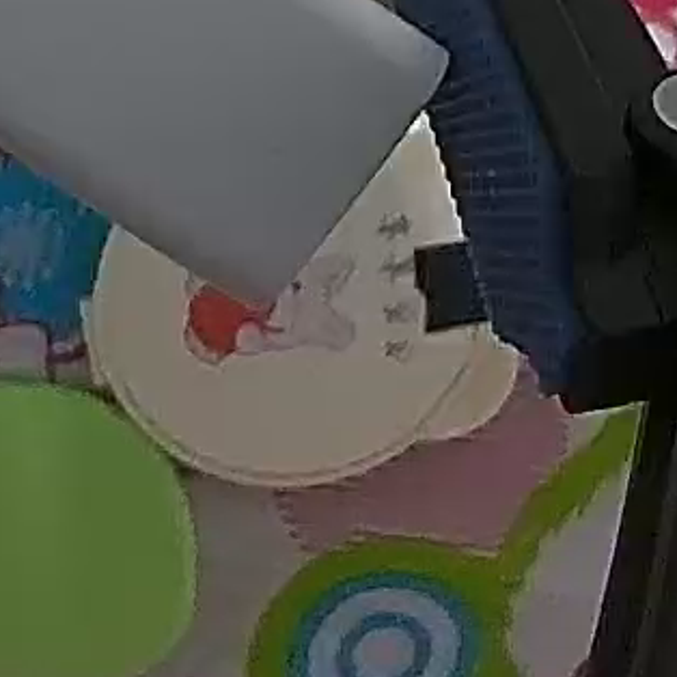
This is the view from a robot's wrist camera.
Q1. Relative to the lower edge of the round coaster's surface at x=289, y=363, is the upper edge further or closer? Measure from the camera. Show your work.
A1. Normal (right, down, forward): x=0.07, y=0.15, z=-0.99
Result: Closer

